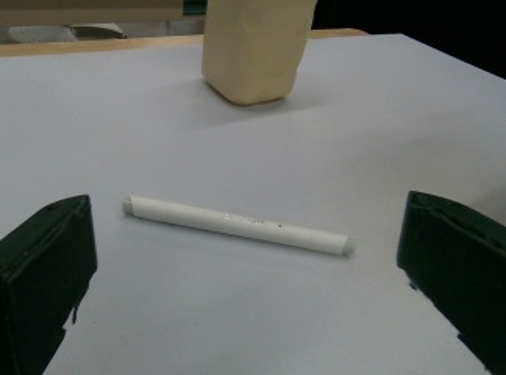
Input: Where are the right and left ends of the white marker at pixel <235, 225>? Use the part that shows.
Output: <355, 247> and <122, 204>
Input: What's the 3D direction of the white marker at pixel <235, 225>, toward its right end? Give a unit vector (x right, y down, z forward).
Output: x=0.98, y=0.18, z=0.09
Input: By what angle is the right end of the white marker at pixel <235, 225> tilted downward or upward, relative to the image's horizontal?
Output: downward by 11 deg
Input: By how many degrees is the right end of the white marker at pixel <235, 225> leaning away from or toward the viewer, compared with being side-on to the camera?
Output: away from the viewer by 4 deg
